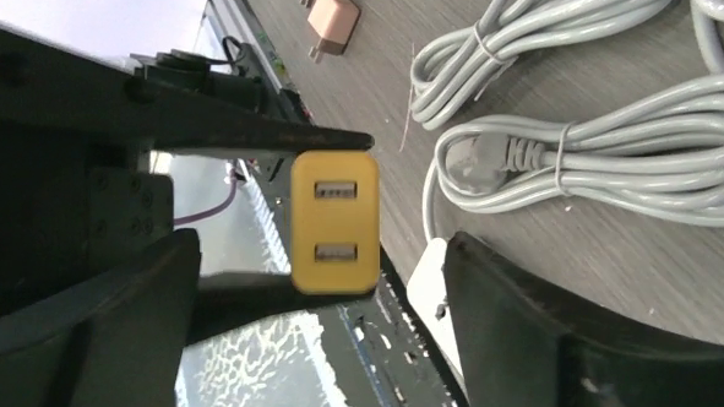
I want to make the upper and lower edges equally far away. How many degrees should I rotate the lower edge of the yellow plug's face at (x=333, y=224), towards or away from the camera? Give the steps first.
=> Normal (right, down, forward): x=0.11, y=0.07, z=-0.99
Result: turn it towards the camera by 6 degrees
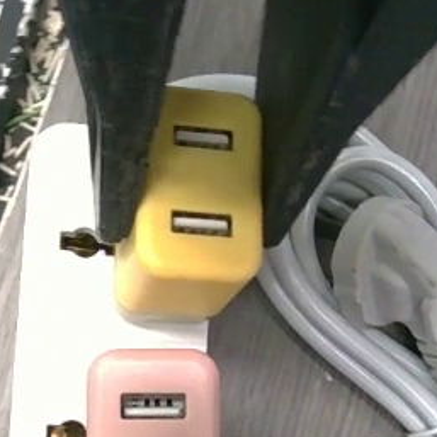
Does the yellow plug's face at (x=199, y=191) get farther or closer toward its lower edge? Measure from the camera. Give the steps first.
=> Normal (right, down, forward): x=0.25, y=-0.33, z=-0.91
Result: closer
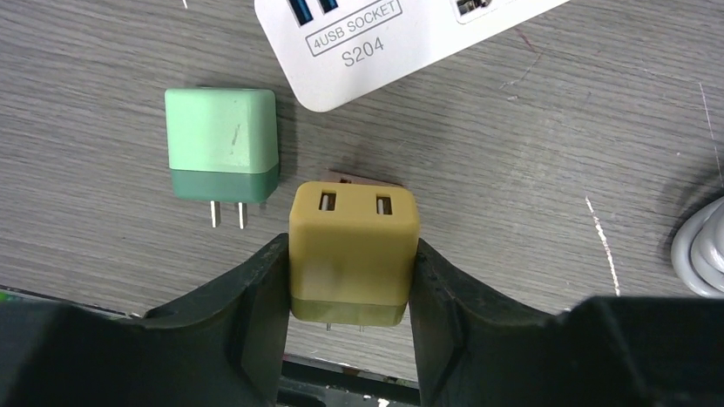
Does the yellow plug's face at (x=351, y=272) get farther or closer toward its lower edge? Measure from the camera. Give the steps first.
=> Normal (right, down, forward): x=0.00, y=0.43, z=-0.91
Result: farther
